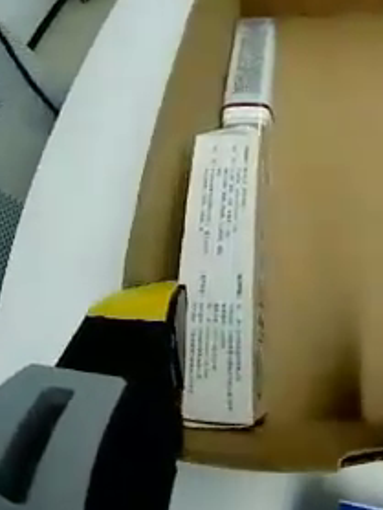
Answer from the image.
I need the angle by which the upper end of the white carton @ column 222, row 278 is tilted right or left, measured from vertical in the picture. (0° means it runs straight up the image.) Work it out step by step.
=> Ends: upper column 231, row 127; lower column 221, row 427
Result: right by 2 degrees
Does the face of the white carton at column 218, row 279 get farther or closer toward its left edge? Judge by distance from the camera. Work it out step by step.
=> Normal (right, down, forward): [-0.27, -0.31, -0.91]
Result: farther
